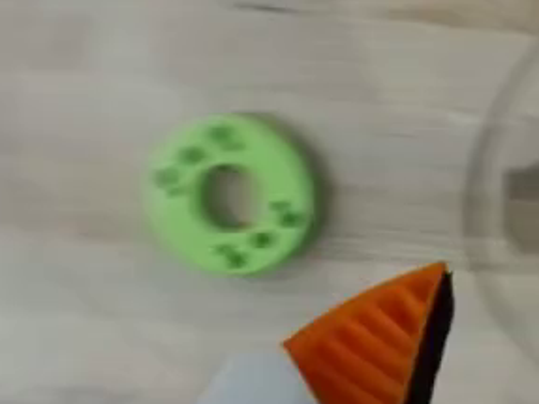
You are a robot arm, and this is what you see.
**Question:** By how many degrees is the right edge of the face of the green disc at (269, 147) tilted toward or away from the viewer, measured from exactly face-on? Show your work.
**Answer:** Normal (right, down, forward): [-0.40, 0.14, -0.91]
Result: 23 degrees toward

